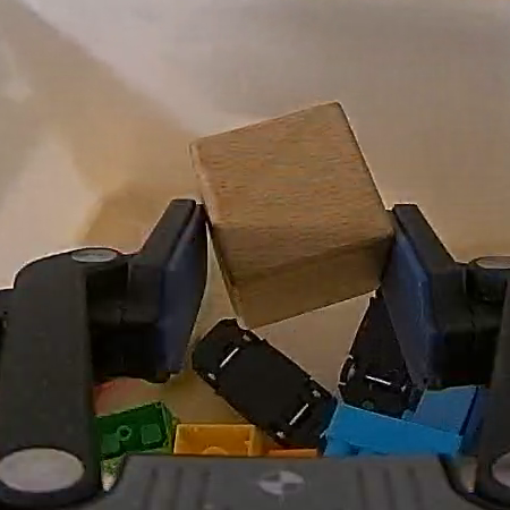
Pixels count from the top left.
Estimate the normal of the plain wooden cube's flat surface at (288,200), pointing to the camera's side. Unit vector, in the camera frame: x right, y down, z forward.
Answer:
(-0.12, -0.44, -0.89)
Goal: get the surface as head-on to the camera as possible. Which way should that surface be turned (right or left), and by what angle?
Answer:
turn it 6 degrees right
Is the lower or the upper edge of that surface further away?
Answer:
the upper edge
